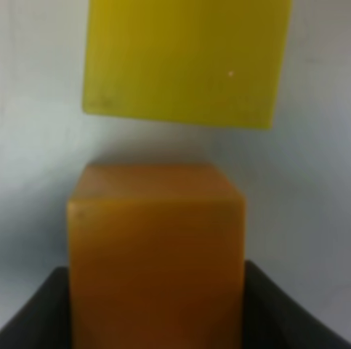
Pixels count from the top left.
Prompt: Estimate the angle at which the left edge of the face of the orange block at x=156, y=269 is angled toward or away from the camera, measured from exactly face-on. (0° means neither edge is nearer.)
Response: 6 degrees toward

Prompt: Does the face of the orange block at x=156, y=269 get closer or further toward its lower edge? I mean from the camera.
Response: further

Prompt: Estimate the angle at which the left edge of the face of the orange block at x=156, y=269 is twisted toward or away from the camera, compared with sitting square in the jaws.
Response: 3 degrees toward

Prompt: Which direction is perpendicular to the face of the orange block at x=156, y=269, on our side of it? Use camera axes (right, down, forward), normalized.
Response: x=0.15, y=0.17, z=-0.97

